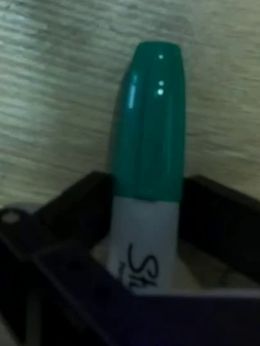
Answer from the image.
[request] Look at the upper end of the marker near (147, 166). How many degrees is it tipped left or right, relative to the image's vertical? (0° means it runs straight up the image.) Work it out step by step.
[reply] Ends: upper (153, 42); lower (141, 292)
Result: right by 3°
